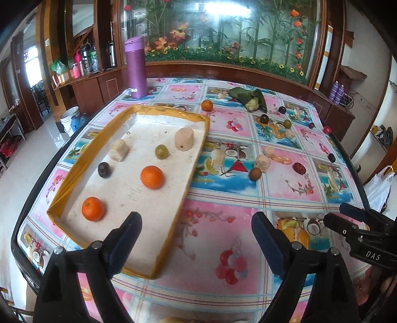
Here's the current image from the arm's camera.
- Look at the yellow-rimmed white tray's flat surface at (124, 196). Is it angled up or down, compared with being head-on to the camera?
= up
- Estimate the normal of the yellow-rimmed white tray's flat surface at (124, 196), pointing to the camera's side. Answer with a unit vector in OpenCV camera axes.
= [0.06, -0.68, -0.73]
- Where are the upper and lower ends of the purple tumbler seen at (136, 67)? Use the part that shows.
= (134, 36) and (140, 98)
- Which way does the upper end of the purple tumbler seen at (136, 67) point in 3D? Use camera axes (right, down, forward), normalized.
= [0.06, -0.70, -0.71]
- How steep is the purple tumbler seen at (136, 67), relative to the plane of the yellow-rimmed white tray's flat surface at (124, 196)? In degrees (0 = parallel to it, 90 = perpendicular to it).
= 88°
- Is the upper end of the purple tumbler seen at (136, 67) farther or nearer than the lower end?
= nearer
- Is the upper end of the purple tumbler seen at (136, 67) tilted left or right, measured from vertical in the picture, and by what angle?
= 5° left
